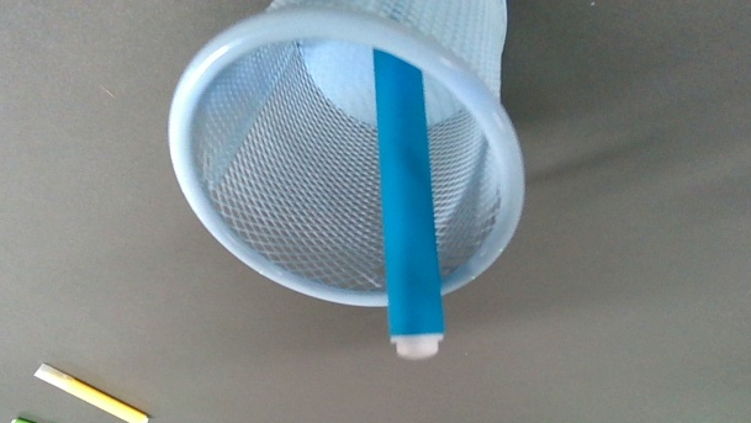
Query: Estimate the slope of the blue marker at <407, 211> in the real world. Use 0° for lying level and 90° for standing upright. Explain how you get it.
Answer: Ends: upper <395, 48>; lower <418, 358>
Axis, lower to upper (right, down, forward): (-0.07, -0.95, 0.29)
Up: (-0.20, 0.63, -0.75)
Result: 54 deg.
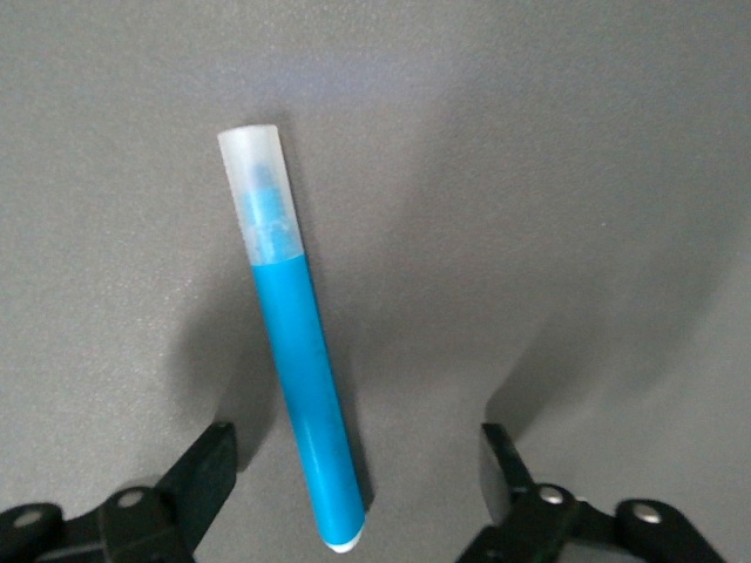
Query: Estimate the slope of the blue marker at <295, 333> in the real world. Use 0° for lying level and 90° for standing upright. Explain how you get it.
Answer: Ends: upper <246, 126>; lower <348, 551>
Axis, lower to upper (right, down, forward): (-0.18, -0.96, -0.22)
Up: (0.08, 0.23, -0.97)
Result: 2 deg.
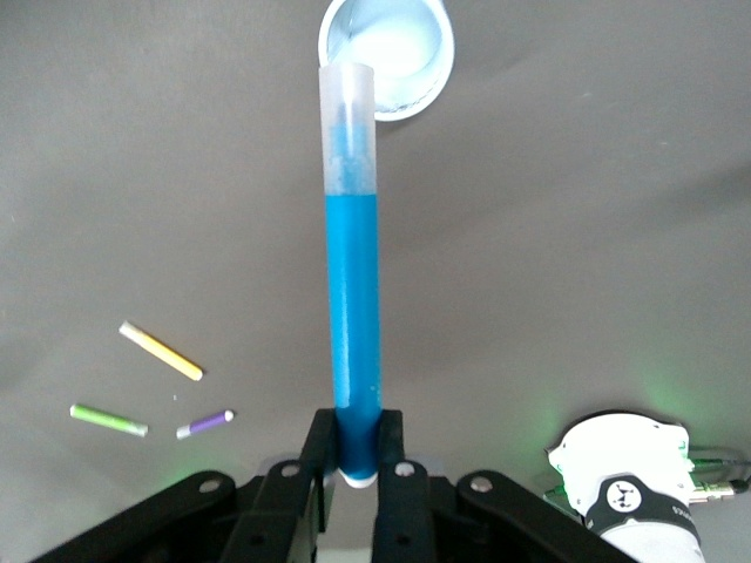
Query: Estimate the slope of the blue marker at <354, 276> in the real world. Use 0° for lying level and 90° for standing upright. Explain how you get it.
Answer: Ends: lower <362, 487>; upper <347, 63>
Axis, upper to lower (right, down, forward): (0.03, 0.98, 0.18)
Up: (-0.14, 0.59, -0.80)
Result: 26 deg.
